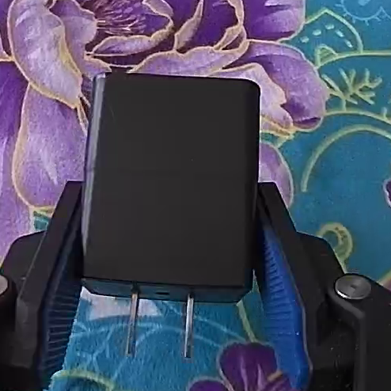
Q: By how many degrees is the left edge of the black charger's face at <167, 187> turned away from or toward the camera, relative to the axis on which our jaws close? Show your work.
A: Normal (right, down, forward): [0.05, -0.22, -0.97]
Line between the fingertips: [1.00, -0.01, 0.08]
Result: 1° away
